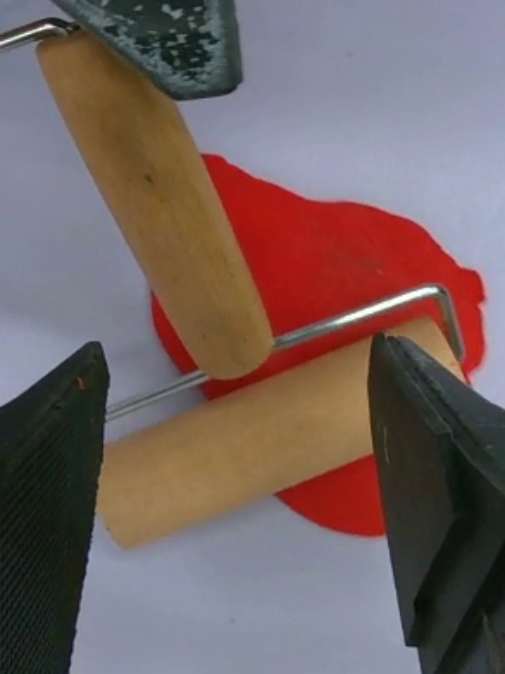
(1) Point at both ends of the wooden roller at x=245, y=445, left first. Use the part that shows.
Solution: x=96, y=509 and x=389, y=383
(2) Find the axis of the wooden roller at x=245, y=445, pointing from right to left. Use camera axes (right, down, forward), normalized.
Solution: [-0.92, 0.38, -0.06]
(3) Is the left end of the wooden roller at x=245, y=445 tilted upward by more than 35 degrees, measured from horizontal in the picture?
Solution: No.
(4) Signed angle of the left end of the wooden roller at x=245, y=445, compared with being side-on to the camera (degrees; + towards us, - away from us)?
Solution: 0
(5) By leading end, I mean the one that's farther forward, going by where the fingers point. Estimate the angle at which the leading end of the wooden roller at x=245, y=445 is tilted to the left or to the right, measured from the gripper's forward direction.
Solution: To the right by 69 degrees.
